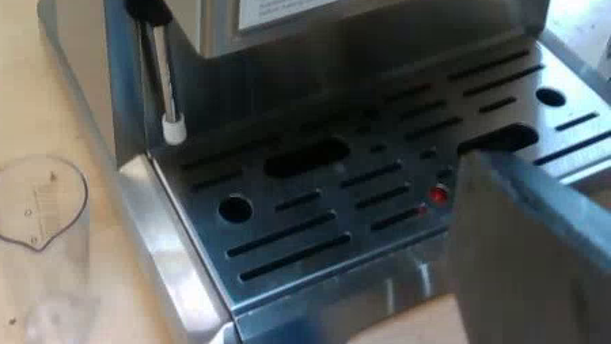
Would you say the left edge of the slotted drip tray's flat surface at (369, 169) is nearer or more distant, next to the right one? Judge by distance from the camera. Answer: Nearer.
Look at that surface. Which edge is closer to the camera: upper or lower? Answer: Lower.
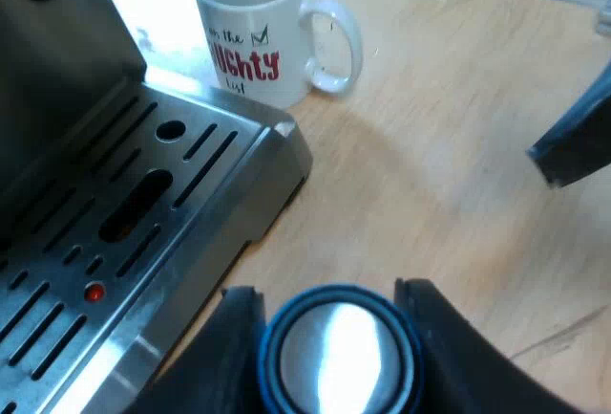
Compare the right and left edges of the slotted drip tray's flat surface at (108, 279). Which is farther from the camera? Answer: Left.
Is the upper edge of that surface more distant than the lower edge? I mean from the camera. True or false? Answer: True.
